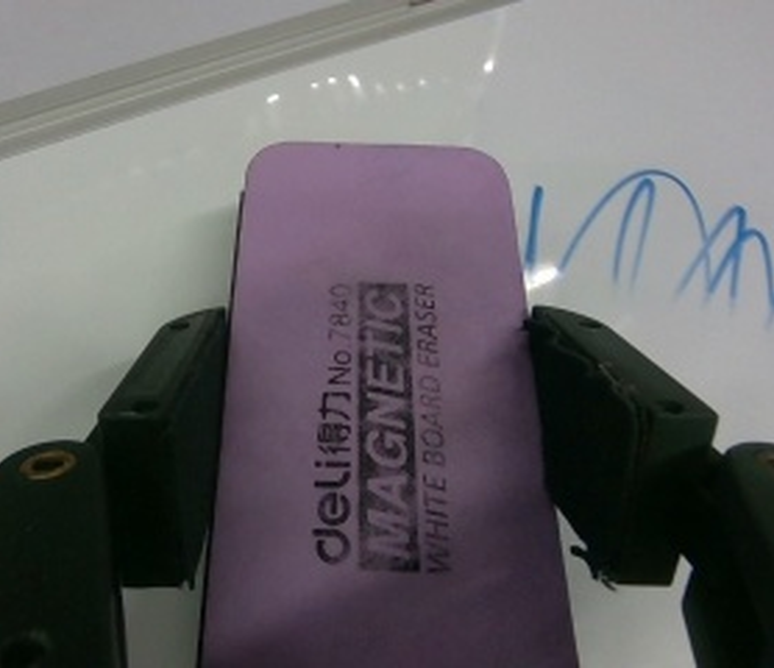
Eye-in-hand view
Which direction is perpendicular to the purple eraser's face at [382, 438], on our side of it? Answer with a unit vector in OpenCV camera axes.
x=0.12, y=-0.44, z=-0.89
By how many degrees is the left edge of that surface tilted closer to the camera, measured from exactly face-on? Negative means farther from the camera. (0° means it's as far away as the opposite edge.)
7
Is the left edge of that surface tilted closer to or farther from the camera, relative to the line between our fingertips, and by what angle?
2 deg closer
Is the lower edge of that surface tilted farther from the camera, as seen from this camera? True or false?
false
